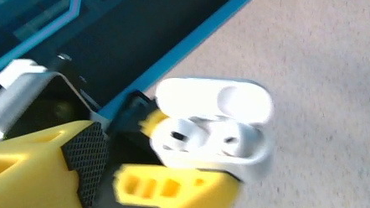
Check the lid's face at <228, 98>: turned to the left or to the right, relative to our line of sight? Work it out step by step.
Normal (right, down, forward): [-0.38, 0.22, -0.90]
Result: To the left

